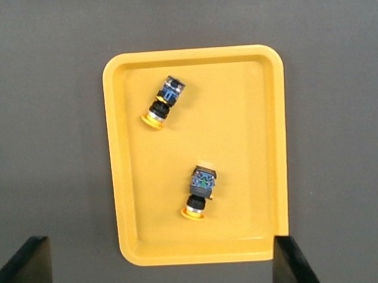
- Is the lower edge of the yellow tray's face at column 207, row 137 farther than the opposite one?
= Yes
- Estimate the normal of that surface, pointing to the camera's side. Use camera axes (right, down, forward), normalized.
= (-0.01, 0.21, -0.98)
